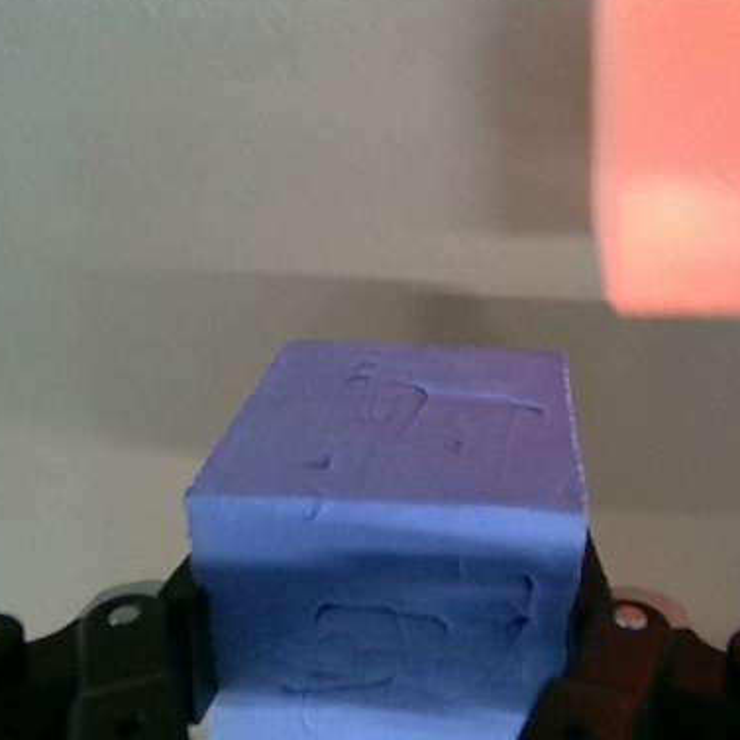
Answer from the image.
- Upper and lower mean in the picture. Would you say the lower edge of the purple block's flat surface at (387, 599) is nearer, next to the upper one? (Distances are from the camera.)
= no
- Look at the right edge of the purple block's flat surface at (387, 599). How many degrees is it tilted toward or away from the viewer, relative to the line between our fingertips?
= 3° toward
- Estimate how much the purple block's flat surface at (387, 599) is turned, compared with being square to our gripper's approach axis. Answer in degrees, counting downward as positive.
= 12
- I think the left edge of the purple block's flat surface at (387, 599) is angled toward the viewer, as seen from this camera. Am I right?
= no
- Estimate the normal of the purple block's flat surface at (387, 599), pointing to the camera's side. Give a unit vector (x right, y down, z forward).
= x=-0.15, y=0.40, z=-0.90
